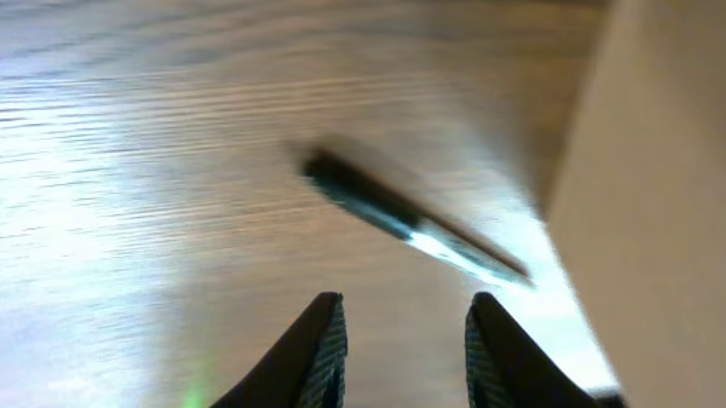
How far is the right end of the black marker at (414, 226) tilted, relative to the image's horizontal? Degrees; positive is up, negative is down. -30
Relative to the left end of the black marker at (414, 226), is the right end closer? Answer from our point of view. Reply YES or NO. NO
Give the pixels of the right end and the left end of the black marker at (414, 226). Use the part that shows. (527, 290) and (305, 163)
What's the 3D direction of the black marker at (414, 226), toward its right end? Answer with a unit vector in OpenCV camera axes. [0.76, 0.43, 0.49]
